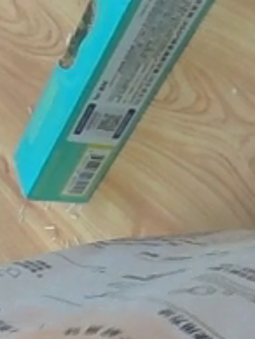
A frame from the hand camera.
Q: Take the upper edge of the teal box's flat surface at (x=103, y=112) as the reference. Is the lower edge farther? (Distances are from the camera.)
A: Yes
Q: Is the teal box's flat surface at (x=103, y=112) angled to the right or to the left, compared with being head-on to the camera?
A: To the right
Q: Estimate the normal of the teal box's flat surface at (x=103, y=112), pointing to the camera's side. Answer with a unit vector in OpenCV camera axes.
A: x=0.29, y=0.73, z=-0.62
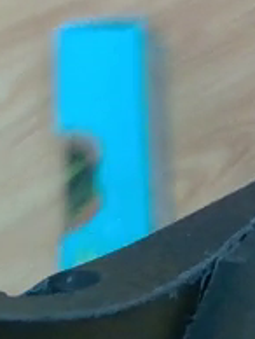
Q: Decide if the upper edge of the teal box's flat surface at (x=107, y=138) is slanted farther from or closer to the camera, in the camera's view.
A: Farther from the camera
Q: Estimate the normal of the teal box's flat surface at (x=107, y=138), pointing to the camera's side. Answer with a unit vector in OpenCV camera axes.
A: x=-0.26, y=-0.17, z=-0.95
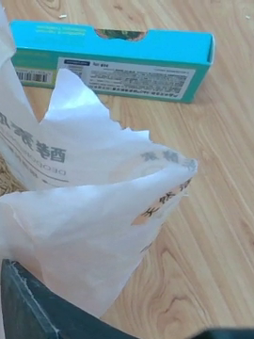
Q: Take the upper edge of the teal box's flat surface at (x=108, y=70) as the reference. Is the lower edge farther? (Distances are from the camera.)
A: Yes
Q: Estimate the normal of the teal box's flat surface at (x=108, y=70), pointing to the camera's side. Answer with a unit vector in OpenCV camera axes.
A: x=-0.05, y=0.80, z=-0.60
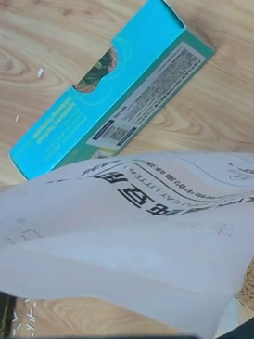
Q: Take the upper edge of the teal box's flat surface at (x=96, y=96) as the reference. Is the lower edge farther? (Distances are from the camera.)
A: No
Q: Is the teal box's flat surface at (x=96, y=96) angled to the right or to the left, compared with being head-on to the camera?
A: To the left
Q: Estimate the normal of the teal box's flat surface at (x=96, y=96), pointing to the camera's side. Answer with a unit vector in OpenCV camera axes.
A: x=-0.62, y=-0.09, z=-0.78
